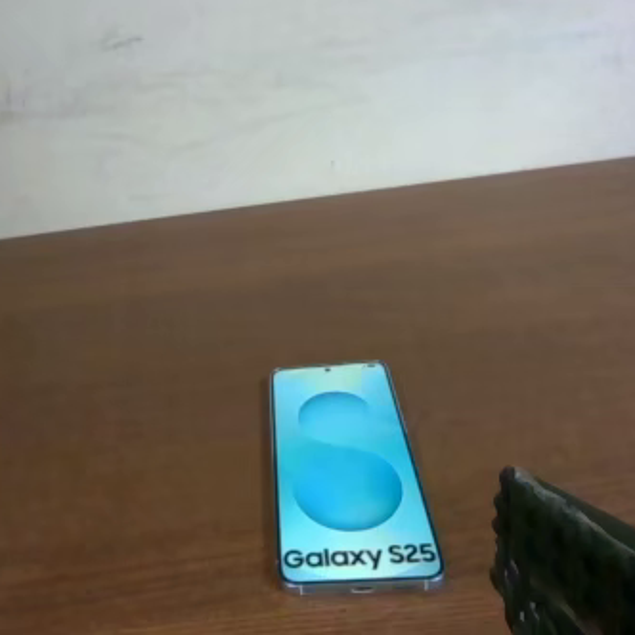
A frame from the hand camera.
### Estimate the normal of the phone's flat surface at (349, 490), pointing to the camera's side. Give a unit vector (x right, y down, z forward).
x=-0.05, y=-0.84, z=-0.55

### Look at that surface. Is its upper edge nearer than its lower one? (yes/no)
no

